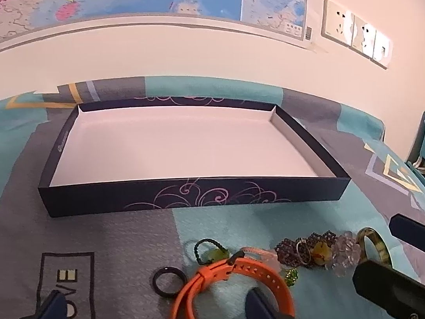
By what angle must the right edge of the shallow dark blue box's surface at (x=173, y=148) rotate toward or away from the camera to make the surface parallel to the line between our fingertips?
0 degrees

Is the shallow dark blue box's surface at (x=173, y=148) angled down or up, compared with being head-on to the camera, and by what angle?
59 degrees up

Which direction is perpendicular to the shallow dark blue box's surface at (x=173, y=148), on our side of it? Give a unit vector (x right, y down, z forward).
[0.17, -0.82, -0.54]

